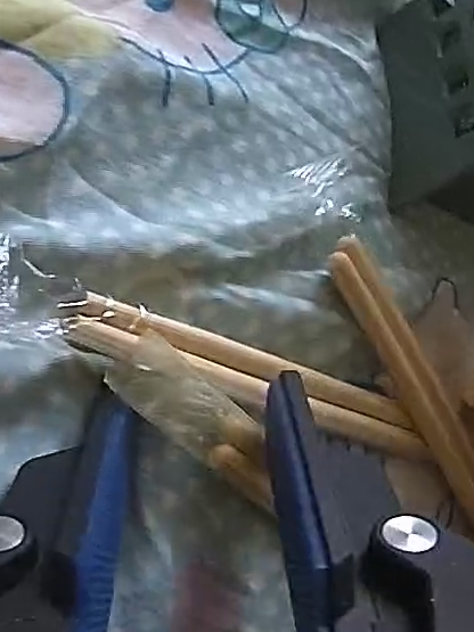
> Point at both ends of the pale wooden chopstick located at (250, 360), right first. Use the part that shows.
(417, 418) and (85, 298)
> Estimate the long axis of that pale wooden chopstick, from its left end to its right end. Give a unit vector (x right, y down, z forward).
(0.79, 0.32, 0.53)
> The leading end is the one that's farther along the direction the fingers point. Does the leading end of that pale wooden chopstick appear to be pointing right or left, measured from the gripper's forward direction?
Right.
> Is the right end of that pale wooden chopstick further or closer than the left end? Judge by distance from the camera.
Further.
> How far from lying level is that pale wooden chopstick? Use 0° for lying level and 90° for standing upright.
2°.
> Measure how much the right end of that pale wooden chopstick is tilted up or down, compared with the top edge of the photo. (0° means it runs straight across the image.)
Down by 20°.
